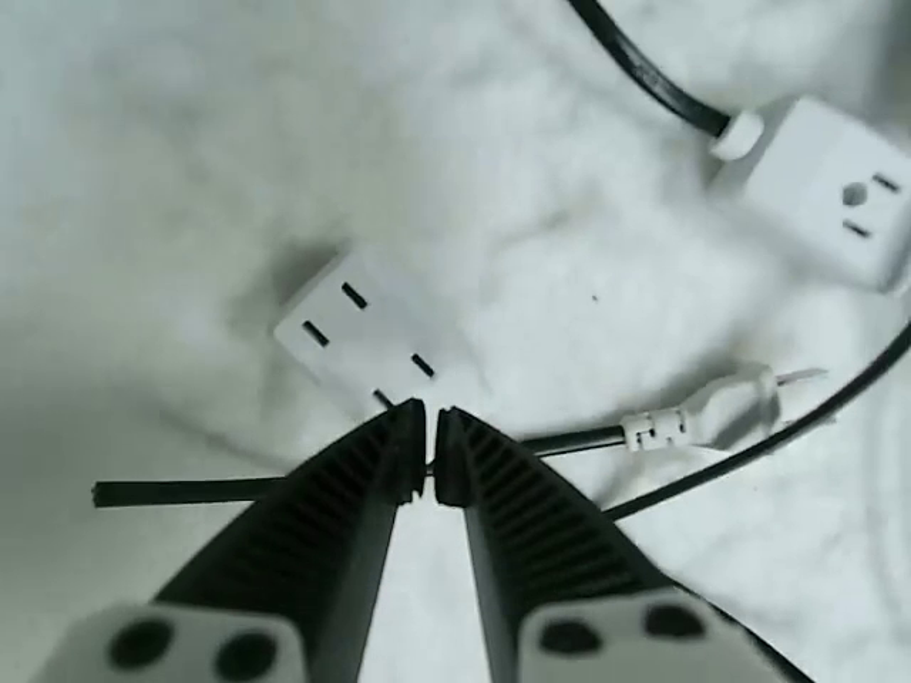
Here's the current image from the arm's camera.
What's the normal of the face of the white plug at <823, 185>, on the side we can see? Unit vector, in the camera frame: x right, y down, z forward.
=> [0.04, 0.15, -0.99]
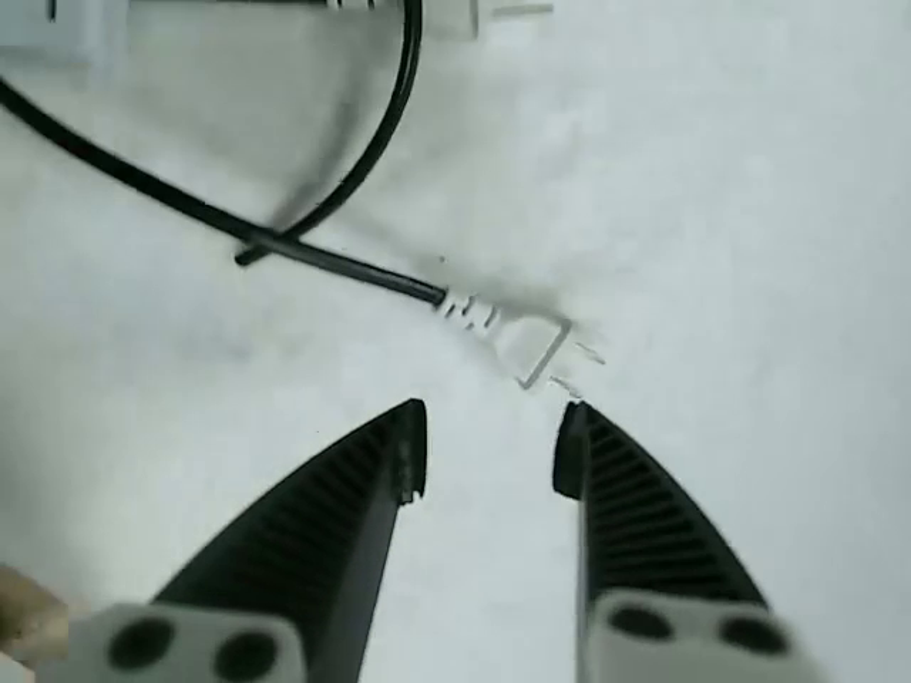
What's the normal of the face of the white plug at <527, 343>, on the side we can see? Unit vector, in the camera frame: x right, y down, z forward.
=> [0.20, 0.31, -0.93]
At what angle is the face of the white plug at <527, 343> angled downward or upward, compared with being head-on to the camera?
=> Down by 19°
